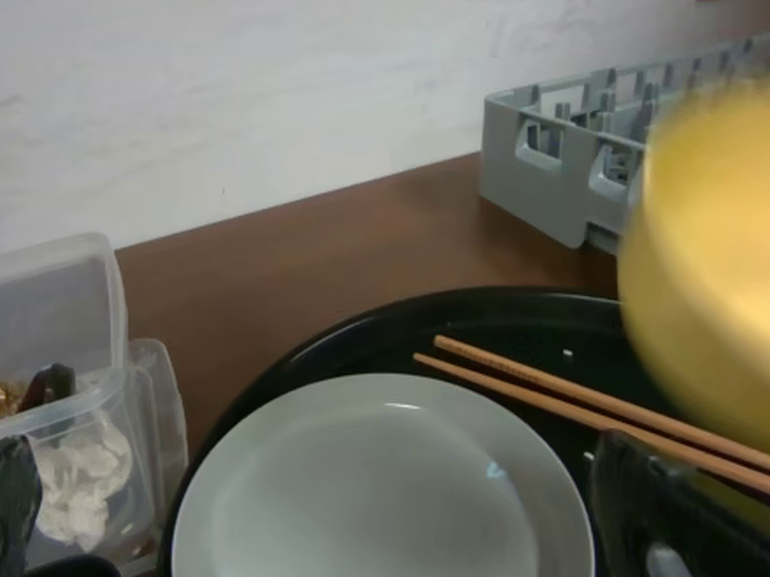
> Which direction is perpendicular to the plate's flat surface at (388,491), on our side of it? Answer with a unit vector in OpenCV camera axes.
(-0.06, -0.84, -0.54)
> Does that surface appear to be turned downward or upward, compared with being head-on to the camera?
Up.
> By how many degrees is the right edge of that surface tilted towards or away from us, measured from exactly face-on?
3° towards.
